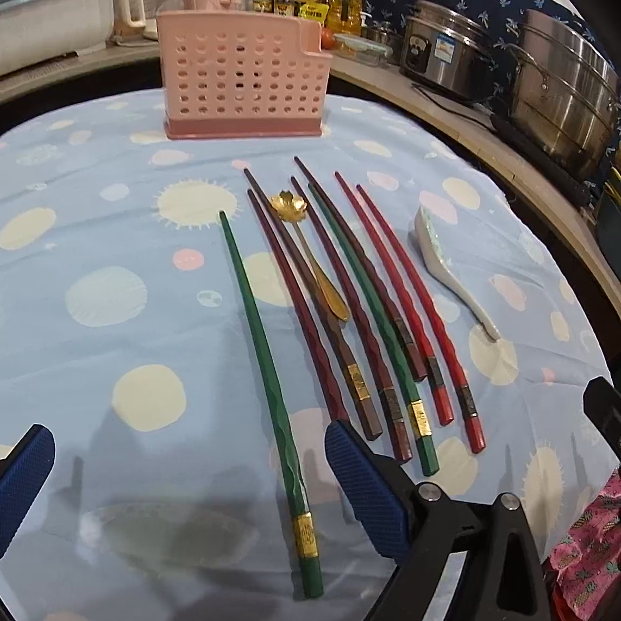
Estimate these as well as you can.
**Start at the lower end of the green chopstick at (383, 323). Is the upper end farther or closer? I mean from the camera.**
farther

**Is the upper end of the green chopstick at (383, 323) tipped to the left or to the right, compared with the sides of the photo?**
to the left

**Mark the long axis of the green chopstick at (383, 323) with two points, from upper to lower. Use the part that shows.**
(308, 183) and (433, 474)

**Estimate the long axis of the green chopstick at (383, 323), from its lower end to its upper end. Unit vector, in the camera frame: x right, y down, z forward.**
x=-0.27, y=-0.78, z=0.56

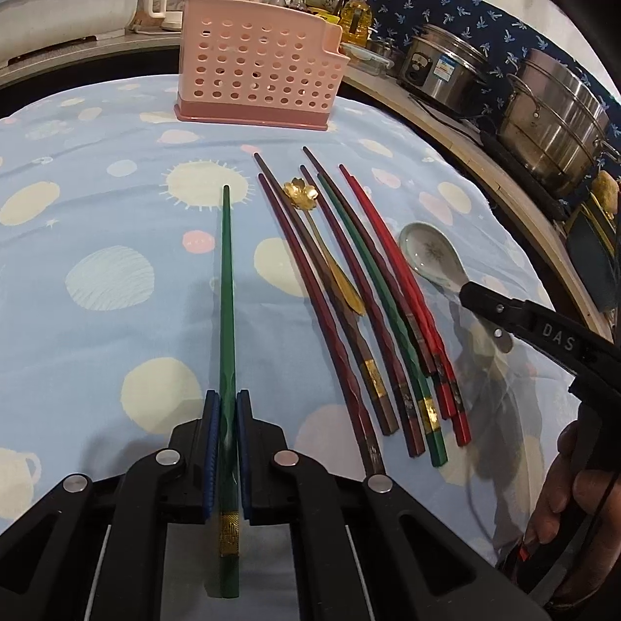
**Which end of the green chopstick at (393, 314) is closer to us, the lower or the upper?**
the lower end

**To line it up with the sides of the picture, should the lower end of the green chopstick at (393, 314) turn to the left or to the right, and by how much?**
turn it to the left by 23 deg

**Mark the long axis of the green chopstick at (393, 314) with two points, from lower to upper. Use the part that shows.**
(440, 466) and (318, 173)

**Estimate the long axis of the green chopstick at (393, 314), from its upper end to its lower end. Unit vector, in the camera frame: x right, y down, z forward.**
x=0.27, y=0.84, z=-0.48

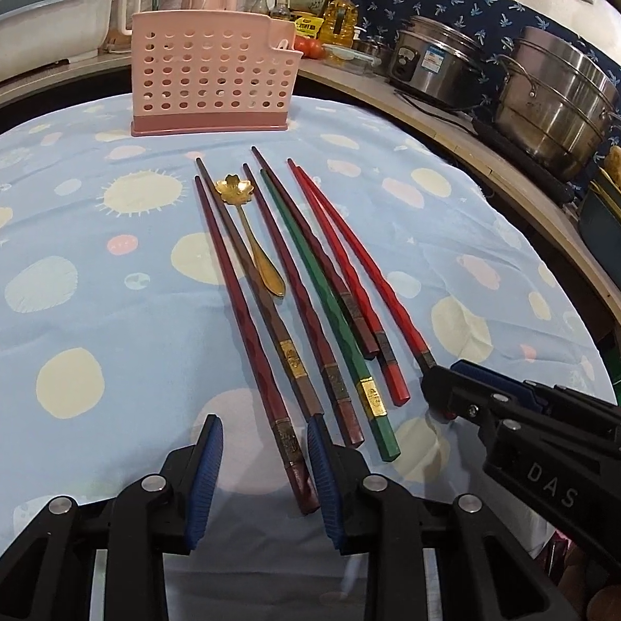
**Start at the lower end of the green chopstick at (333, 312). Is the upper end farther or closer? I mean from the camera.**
farther

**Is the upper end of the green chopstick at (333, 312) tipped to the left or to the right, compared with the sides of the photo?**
to the left

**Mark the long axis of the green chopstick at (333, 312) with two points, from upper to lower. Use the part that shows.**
(261, 168) and (393, 460)

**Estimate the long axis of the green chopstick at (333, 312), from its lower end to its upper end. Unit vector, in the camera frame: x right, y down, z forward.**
x=-0.32, y=-0.77, z=0.55

